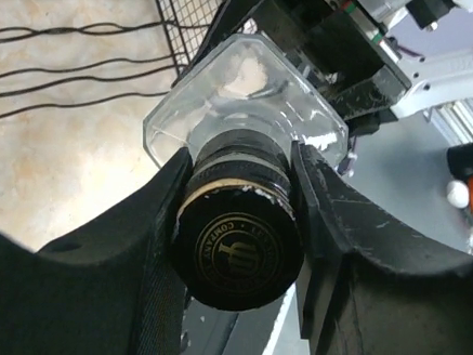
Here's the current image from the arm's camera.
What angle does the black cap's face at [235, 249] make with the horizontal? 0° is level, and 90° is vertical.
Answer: 49 deg
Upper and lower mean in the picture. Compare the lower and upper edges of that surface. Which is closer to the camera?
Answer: The upper edge
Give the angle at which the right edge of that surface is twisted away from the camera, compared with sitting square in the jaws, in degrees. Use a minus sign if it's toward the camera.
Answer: -1
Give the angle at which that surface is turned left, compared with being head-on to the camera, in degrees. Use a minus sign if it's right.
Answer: 2
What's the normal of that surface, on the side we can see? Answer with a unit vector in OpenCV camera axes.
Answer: x=-0.03, y=0.33, z=-0.94
